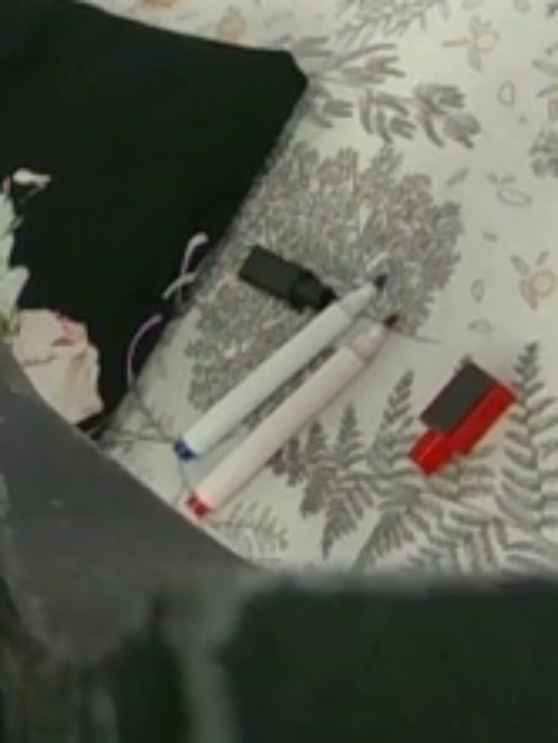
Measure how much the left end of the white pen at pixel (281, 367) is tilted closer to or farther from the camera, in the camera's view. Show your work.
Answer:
Ends: left (179, 455); right (385, 277)
Axis, right to left (right, down, forward): (-0.74, 0.66, 0.10)
Result: 6 deg farther from the camera.
